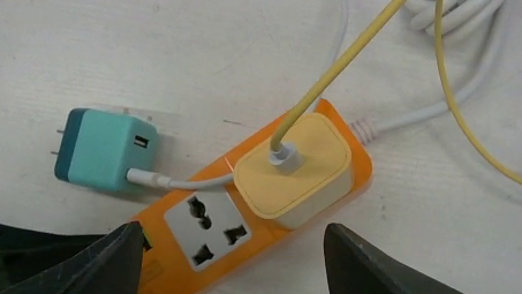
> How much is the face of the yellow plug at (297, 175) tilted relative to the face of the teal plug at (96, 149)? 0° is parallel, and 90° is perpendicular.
1 deg
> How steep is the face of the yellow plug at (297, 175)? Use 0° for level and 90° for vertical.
9 deg
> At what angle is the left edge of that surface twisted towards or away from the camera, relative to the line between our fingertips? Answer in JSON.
{"direction": "away", "degrees": 12}
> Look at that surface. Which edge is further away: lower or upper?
upper
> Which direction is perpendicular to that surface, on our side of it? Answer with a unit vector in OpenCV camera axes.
x=-0.17, y=-0.23, z=-0.96
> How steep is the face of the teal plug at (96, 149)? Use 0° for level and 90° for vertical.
9 deg
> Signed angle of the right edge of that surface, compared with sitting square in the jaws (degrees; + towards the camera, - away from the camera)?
13
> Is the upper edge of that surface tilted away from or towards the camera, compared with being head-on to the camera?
away
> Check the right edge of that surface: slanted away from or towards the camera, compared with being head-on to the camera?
towards
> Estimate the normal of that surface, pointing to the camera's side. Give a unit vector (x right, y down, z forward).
x=-0.18, y=-0.21, z=-0.96
